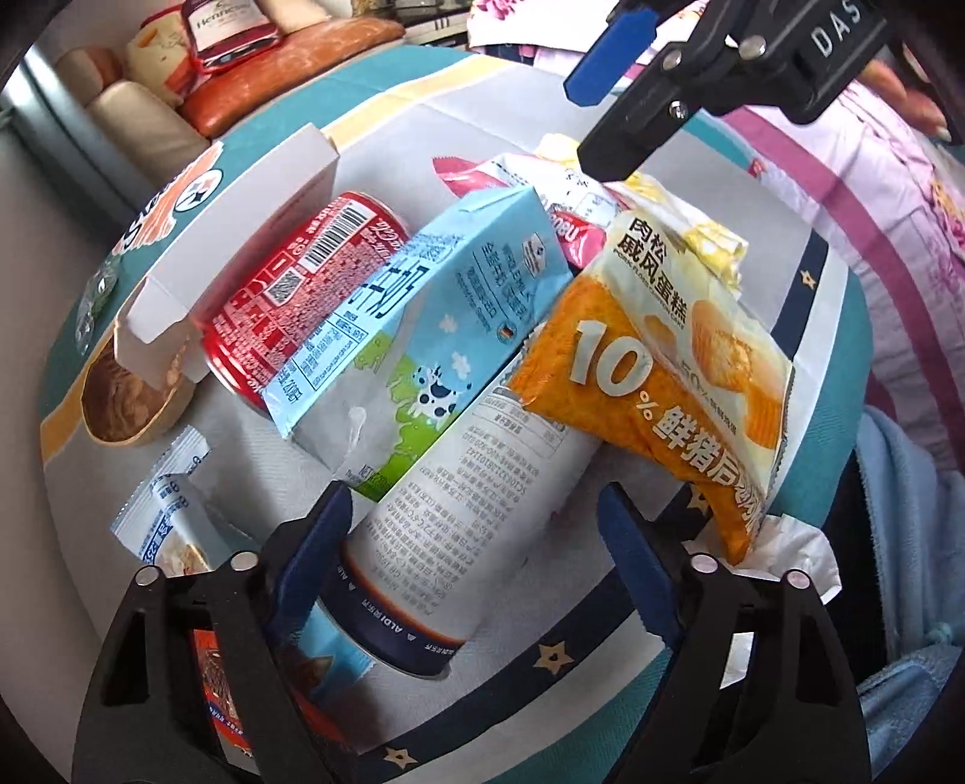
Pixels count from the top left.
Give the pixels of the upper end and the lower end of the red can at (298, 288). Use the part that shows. (384, 203) and (222, 382)
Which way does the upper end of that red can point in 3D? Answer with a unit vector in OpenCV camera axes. x=0.60, y=-0.77, z=0.22
